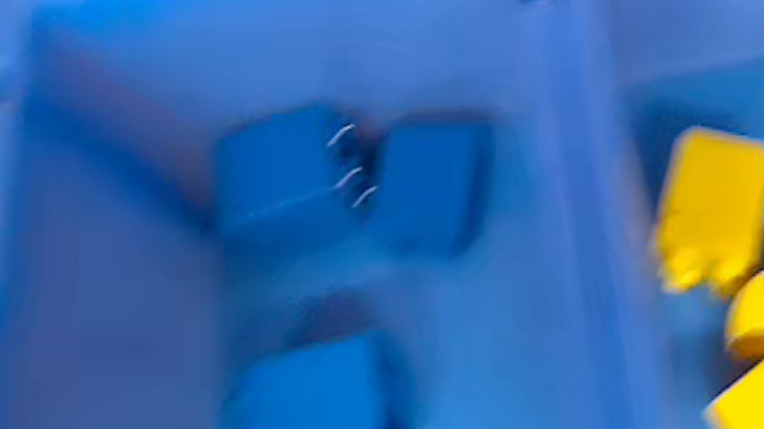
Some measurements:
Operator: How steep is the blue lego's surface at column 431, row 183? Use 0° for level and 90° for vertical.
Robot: 3°.
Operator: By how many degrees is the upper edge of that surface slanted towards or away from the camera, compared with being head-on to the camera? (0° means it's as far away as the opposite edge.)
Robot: Away by 20°.
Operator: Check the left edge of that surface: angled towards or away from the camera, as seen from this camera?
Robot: Away.
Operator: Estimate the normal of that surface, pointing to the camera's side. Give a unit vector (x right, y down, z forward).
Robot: (-0.30, -0.31, -0.91)
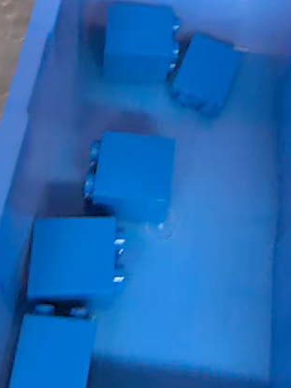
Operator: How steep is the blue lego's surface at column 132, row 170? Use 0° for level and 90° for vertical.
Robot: 3°.
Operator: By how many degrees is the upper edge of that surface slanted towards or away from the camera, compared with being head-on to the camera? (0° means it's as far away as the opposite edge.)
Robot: Away by 19°.
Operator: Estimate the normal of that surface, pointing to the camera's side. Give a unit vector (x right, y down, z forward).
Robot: (0.03, -0.30, -0.95)
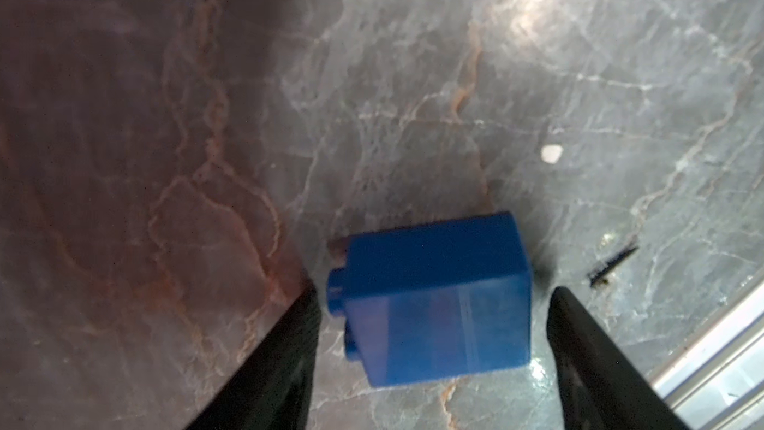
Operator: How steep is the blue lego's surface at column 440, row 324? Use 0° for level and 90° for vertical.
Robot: 3°.
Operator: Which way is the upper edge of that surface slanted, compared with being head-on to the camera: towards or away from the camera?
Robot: Towards.
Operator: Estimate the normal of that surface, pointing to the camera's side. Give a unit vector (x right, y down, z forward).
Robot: (-0.06, 0.66, -0.75)
